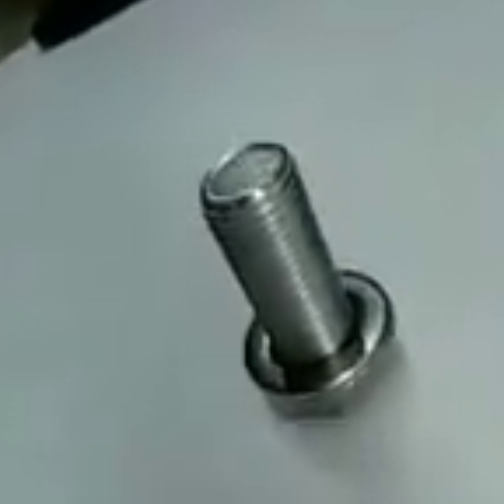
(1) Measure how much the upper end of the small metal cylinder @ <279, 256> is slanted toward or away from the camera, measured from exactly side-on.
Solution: 39° toward the camera
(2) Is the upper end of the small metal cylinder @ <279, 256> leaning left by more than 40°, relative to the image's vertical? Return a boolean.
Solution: false
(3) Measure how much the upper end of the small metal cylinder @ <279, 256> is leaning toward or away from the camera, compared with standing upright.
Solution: 3° away from the camera
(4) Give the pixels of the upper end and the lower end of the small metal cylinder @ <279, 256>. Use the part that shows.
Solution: <236, 150> and <325, 362>
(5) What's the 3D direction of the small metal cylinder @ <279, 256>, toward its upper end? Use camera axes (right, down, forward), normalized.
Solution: (-0.36, -0.72, -0.60)
